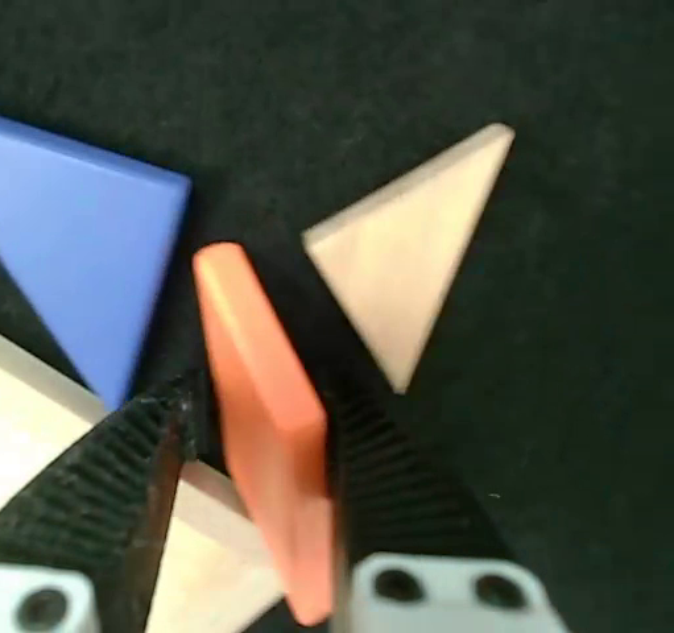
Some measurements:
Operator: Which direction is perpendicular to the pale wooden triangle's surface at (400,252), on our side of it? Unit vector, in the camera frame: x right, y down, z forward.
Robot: [0.13, 0.41, -0.90]
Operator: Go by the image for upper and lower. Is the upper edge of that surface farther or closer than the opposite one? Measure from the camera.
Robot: closer
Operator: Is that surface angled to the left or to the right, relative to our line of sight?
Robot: right
